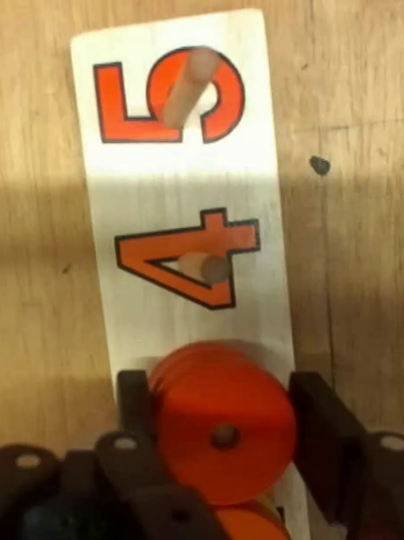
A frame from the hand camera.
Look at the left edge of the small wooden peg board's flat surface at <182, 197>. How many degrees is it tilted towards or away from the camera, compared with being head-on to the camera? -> 6° towards the camera
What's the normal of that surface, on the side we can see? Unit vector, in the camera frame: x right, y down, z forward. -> x=0.13, y=0.06, z=-0.99
